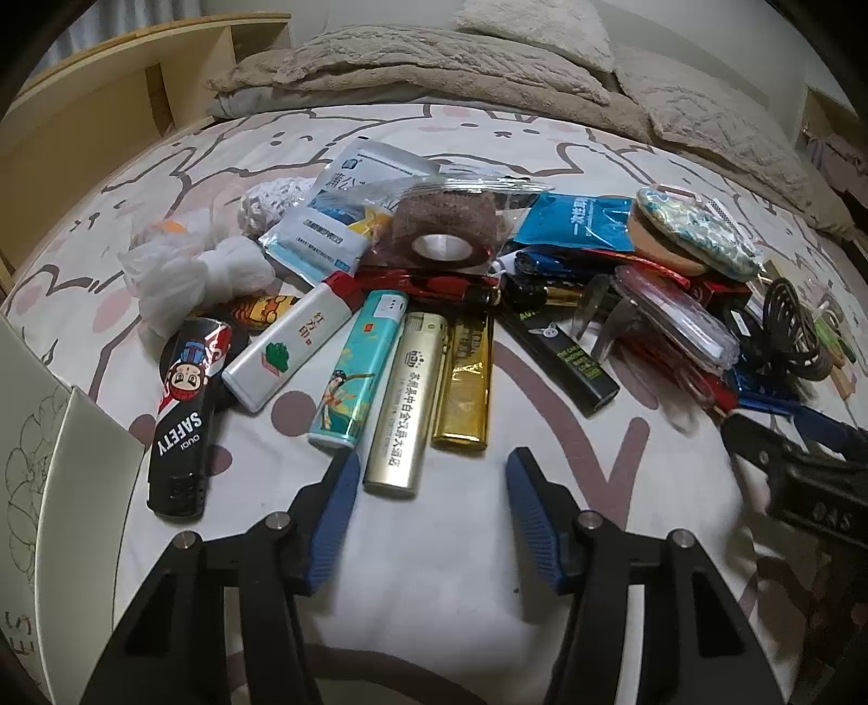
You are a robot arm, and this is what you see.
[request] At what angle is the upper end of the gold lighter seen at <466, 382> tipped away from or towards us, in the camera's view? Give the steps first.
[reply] Ends: upper <474, 313>; lower <457, 450>
Axis, lower to upper (right, down, forward): x=0.16, y=-0.76, z=0.63
Result: 37 degrees away from us
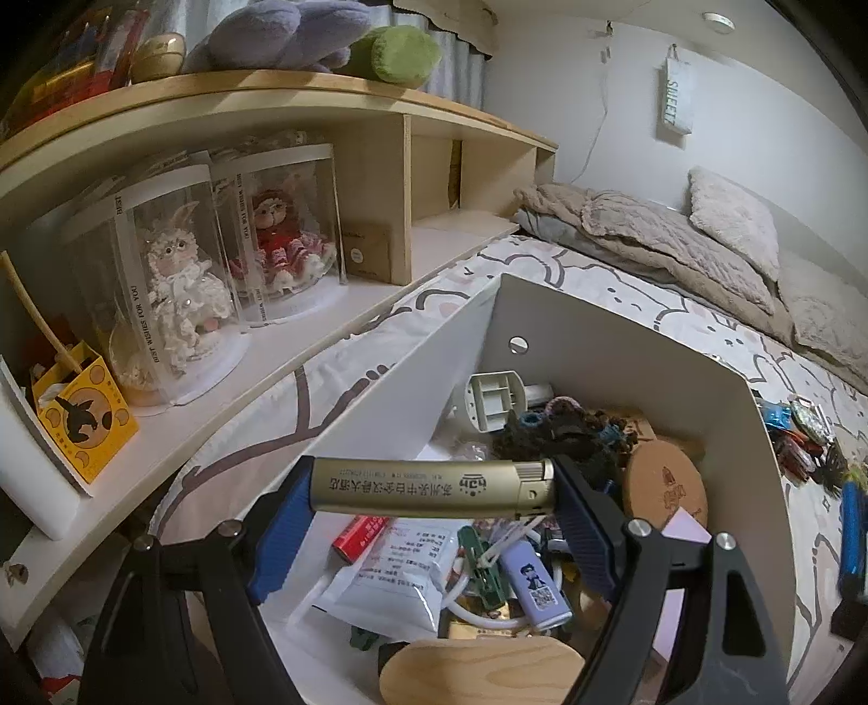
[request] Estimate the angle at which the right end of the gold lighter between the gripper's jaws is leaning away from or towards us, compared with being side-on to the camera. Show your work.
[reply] Ends: right <555, 488>; left <310, 482>
Axis, left to right (right, down, forward): x=1.00, y=0.00, z=-0.05
Result: 3 degrees towards us
